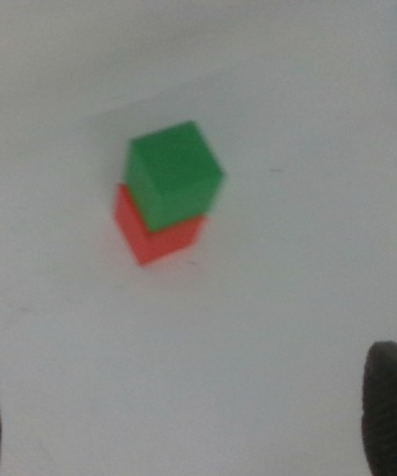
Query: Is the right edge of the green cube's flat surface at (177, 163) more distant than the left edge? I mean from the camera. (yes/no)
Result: Yes.
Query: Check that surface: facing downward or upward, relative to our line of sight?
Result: Up.
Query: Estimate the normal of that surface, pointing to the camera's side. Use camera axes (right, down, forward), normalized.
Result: x=0.21, y=-0.39, z=-0.90
